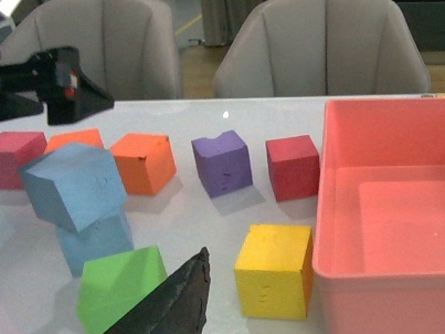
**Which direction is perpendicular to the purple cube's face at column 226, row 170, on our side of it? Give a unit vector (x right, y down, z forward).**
x=0.28, y=0.47, z=-0.84

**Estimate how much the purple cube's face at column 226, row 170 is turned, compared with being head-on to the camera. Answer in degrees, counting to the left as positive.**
-19

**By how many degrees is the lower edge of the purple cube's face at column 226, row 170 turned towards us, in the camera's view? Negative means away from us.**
-30

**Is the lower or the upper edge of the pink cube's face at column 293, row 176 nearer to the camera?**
upper

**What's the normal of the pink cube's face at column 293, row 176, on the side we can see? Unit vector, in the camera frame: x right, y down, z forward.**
x=0.02, y=0.52, z=-0.85

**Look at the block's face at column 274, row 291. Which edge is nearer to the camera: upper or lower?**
upper

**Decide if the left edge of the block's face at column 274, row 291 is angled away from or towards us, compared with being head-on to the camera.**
away

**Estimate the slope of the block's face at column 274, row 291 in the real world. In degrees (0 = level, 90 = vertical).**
90 degrees

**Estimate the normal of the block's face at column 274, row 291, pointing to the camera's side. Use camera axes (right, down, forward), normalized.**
x=-0.32, y=0.52, z=-0.79

